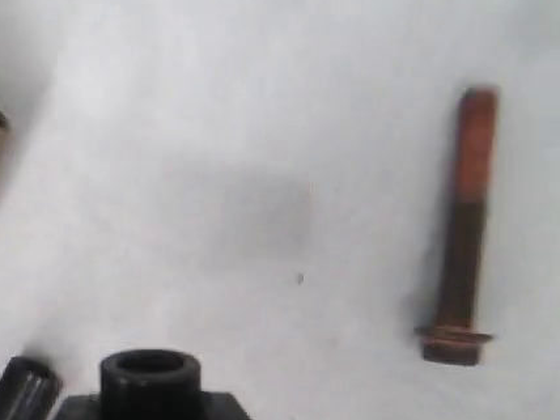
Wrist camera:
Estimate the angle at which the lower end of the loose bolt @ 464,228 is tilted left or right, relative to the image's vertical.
Left by 6°
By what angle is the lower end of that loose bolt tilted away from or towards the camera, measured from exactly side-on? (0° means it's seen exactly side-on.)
Towards by 2°
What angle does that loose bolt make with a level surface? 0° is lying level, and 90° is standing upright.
3°
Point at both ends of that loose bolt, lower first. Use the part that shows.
449,364 and 480,86
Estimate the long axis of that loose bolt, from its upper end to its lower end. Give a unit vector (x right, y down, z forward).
[-0.09, 1.00, -0.04]
